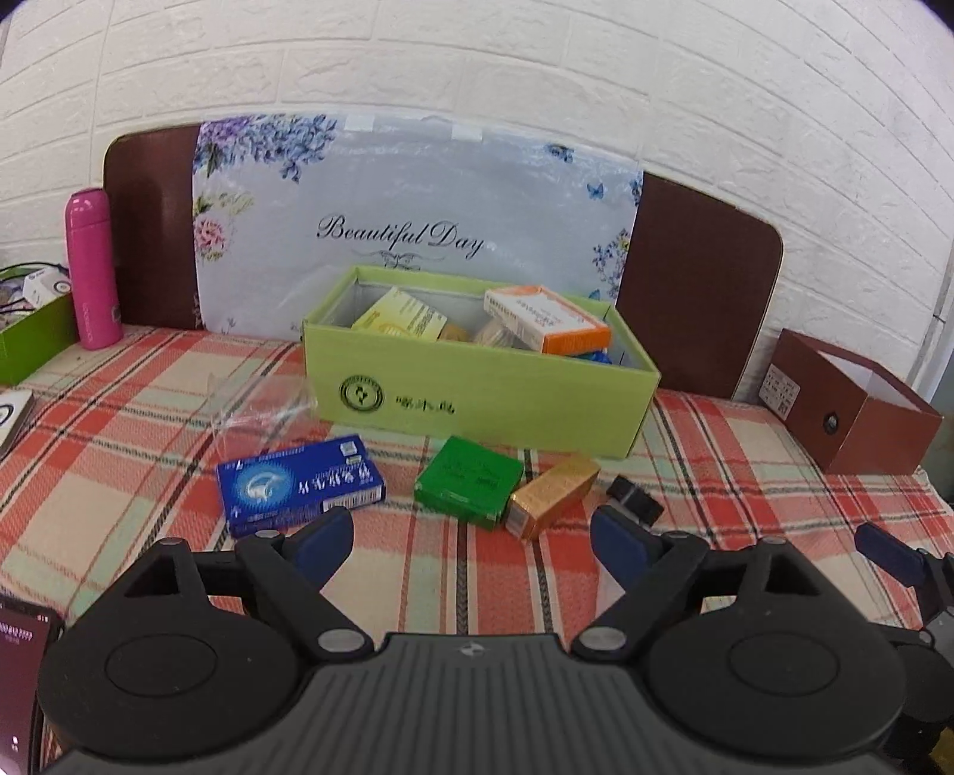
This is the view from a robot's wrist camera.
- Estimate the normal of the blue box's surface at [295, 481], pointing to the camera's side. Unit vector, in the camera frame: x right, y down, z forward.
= [0.18, -0.82, -0.54]
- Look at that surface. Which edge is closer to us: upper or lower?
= the lower edge
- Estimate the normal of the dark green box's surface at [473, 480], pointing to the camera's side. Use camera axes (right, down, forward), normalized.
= [0.16, -0.83, -0.54]
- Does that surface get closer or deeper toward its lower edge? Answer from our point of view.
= closer
